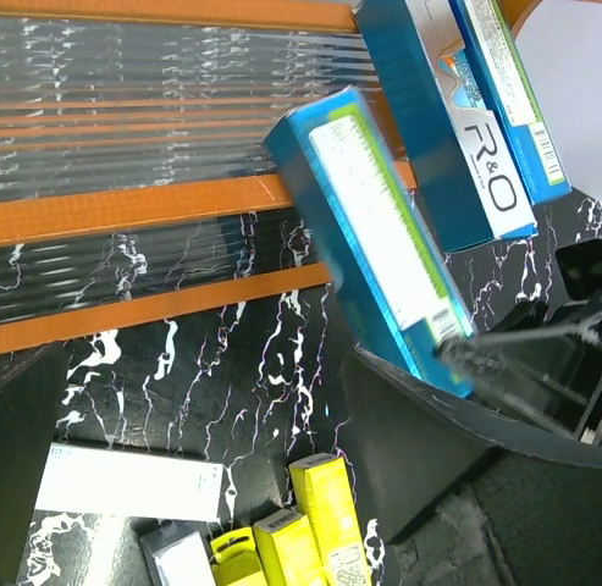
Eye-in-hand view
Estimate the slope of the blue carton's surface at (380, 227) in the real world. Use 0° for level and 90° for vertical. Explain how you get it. Normal (right, down, forward): (0.44, -0.11, -0.89)
Up: (0.54, -0.18, -0.82)
Result: 8°
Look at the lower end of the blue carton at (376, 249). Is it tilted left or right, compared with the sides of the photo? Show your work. Ends: lower (446, 402); upper (307, 101)
Result: right
